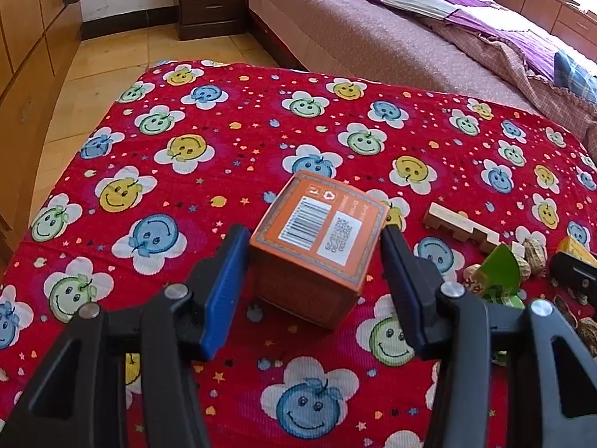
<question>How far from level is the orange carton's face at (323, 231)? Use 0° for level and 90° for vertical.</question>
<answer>3 degrees</answer>
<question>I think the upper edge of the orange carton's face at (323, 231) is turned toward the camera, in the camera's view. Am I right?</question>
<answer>no</answer>
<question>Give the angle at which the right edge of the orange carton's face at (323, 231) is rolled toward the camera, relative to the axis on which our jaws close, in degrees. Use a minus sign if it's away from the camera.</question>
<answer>-8</answer>
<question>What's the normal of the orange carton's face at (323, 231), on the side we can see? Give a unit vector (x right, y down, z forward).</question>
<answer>x=0.10, y=-0.55, z=-0.83</answer>
